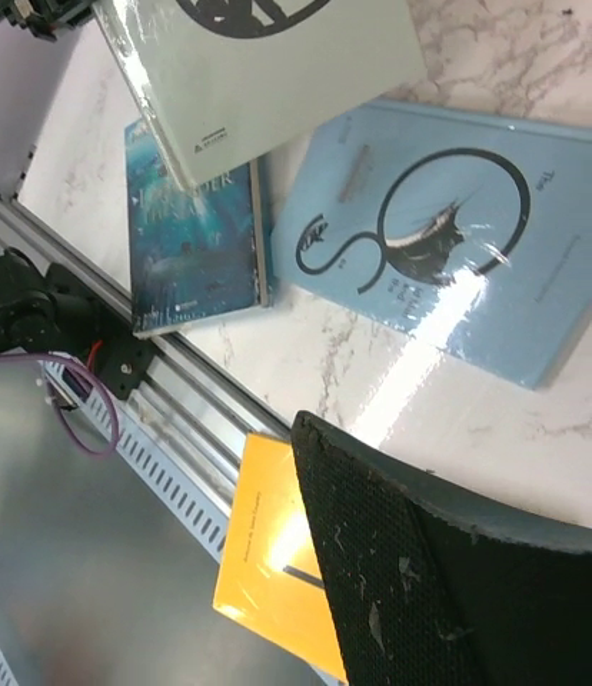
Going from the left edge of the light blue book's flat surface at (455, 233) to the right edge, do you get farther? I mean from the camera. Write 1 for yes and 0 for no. 0
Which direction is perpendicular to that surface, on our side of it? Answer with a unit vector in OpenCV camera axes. x=-0.48, y=-0.07, z=-0.88
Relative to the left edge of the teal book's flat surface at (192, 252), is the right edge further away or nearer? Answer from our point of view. Nearer
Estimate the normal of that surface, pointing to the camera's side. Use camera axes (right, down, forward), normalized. x=-0.52, y=-0.07, z=-0.85
